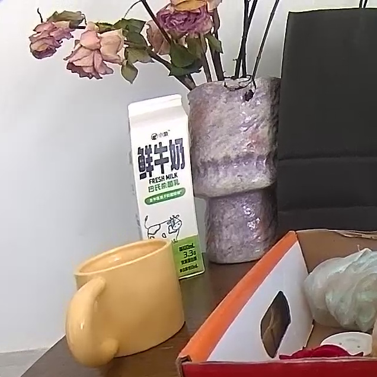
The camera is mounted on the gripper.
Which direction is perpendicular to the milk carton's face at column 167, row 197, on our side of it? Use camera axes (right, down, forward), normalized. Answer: x=0.19, y=0.02, z=-0.98
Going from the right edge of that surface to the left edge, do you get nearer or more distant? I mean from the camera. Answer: Nearer
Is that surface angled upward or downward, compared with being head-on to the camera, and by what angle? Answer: Down by 2 degrees
